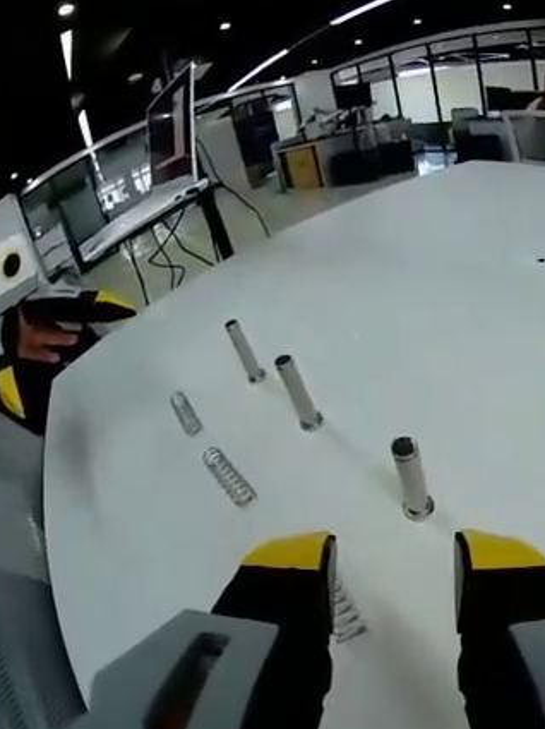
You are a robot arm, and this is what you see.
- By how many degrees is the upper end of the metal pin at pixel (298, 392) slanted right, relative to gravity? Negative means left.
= 0
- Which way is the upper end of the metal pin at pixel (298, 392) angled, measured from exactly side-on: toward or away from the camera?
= Toward the camera.
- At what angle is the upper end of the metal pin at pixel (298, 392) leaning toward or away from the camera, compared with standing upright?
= 1 deg toward the camera.
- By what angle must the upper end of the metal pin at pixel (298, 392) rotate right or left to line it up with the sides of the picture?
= Turn it 25 deg right.
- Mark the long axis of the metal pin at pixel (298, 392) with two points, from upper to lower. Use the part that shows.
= (281, 355) and (315, 429)
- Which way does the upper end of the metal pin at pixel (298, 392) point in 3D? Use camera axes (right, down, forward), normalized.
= x=-0.36, y=-0.75, z=-0.55
